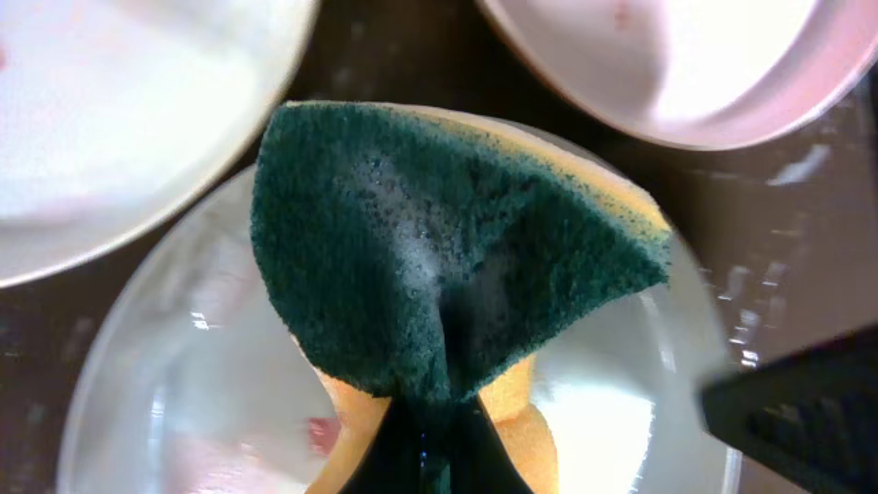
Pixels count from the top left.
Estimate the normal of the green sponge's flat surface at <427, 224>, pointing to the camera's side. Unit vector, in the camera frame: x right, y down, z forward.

x=-0.11, y=0.10, z=-0.99

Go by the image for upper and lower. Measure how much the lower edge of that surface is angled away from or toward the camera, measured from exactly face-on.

away from the camera by 3°

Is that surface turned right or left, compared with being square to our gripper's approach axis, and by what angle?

left by 7°

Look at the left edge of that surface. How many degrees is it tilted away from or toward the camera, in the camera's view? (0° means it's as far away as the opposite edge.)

away from the camera by 8°

